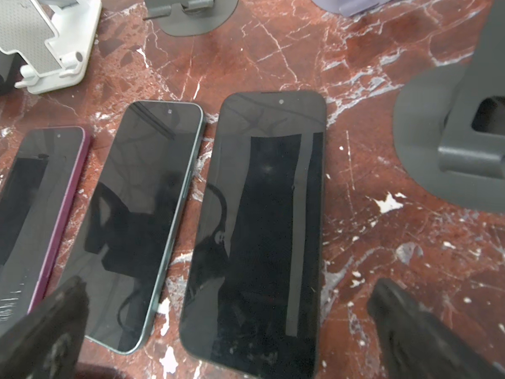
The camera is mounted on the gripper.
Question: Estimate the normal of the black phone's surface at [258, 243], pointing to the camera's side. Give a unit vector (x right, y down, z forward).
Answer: [-0.24, -0.26, -0.94]

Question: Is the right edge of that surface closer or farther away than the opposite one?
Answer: Closer

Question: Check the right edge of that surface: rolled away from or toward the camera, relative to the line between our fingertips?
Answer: Toward the camera

